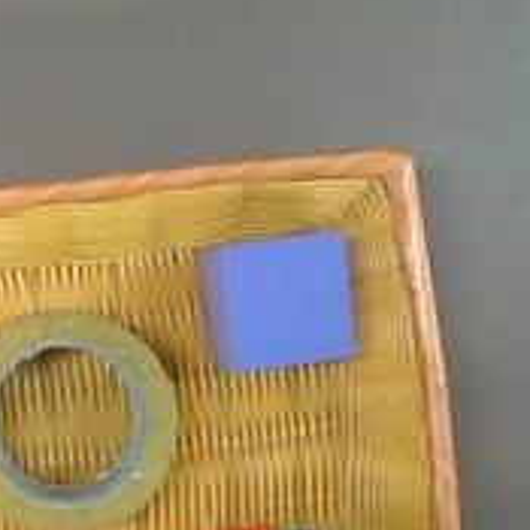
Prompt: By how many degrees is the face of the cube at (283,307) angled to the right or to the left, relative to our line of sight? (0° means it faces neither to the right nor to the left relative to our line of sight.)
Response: Right by 12°

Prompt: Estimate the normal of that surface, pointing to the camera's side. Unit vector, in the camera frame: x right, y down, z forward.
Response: (0.19, -0.02, -0.98)

